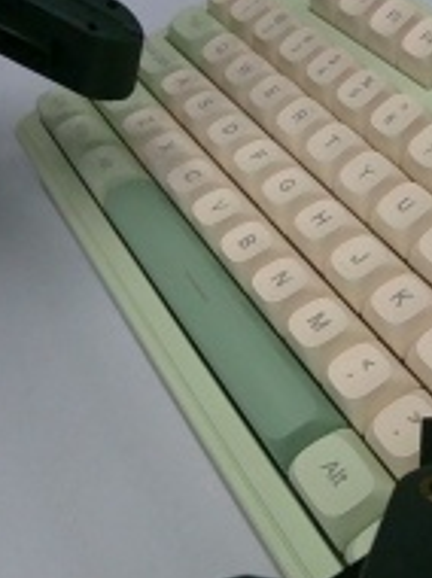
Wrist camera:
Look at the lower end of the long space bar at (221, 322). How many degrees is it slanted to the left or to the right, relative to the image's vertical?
36 degrees right.
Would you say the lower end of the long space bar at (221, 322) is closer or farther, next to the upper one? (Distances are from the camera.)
Closer.
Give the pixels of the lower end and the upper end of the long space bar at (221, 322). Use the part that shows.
(313, 448) and (120, 184)
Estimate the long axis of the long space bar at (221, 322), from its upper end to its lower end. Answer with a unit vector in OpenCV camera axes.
x=0.40, y=0.56, z=-0.72
